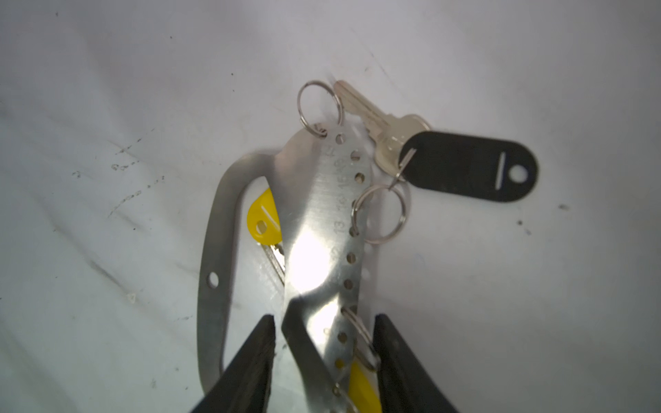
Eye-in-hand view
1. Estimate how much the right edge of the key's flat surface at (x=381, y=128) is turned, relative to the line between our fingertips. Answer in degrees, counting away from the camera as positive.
-15
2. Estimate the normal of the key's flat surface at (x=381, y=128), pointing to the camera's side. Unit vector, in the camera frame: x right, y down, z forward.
x=-0.22, y=-0.02, z=-0.98
